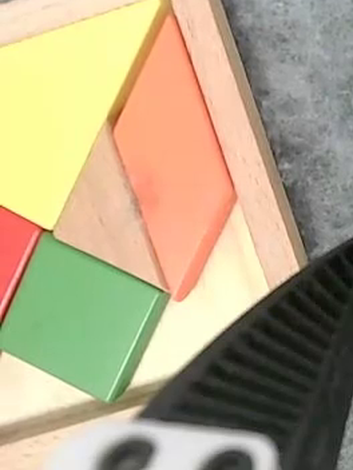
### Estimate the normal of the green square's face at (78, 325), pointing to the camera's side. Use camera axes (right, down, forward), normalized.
x=-0.40, y=0.23, z=-0.89

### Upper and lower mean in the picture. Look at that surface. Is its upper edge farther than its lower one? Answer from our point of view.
no

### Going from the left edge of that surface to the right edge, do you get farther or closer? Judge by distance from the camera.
closer

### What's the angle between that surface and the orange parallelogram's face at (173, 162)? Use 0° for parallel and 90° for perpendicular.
1 deg

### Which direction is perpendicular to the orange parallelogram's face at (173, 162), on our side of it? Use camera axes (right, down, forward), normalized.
x=-0.39, y=0.25, z=-0.88

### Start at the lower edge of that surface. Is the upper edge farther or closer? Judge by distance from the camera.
closer

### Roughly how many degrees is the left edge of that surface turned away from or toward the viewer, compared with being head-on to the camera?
24 deg away from the viewer

